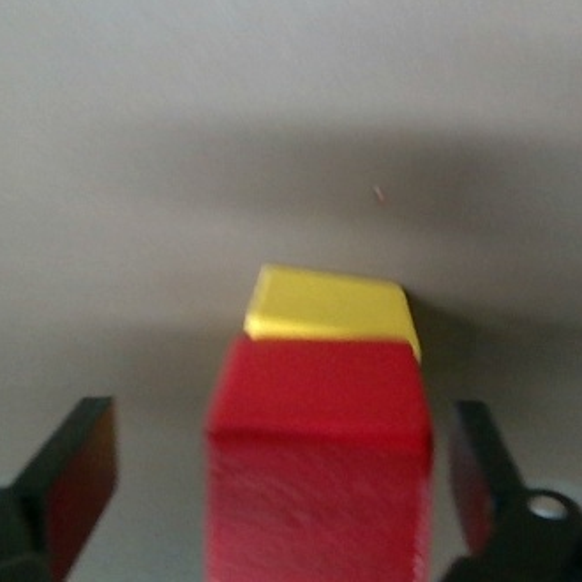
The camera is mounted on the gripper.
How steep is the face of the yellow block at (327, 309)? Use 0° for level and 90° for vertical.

84 degrees

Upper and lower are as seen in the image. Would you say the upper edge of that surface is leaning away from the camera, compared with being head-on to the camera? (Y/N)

Y

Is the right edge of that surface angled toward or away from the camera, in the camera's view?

away

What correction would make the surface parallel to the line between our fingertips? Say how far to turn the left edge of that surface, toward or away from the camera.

turn it away from the camera by 7 degrees

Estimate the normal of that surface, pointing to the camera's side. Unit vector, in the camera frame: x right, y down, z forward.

[0.09, -0.89, -0.45]

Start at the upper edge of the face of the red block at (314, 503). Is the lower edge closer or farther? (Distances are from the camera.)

farther

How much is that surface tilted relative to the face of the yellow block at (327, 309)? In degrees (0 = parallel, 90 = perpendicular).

83 degrees

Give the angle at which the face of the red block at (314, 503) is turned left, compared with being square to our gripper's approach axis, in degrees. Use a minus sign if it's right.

1

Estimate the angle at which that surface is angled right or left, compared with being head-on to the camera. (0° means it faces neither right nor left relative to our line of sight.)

left by 2 degrees

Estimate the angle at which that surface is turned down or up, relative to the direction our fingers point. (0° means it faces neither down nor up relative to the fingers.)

down by 4 degrees

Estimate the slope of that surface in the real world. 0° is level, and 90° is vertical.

1 degree

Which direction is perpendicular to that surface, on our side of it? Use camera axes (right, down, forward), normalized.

[-0.07, 0.33, -0.94]

